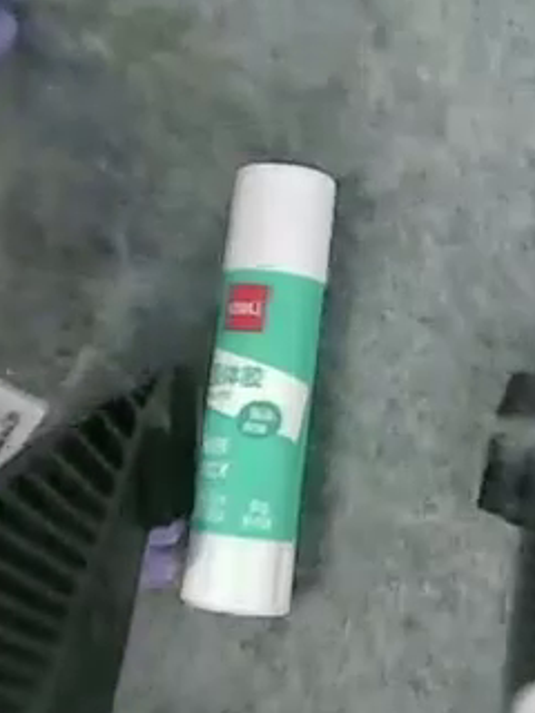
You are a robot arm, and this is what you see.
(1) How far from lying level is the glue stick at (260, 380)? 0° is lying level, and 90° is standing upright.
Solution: 1°.
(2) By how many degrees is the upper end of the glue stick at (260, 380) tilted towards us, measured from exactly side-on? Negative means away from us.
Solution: -5
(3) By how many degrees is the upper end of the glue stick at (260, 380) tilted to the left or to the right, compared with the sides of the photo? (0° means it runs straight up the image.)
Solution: Right by 7°.
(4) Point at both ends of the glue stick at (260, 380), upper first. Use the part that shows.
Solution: (288, 163) and (231, 615)
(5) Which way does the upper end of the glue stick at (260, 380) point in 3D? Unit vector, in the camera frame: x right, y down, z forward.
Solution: x=0.12, y=-0.99, z=0.11
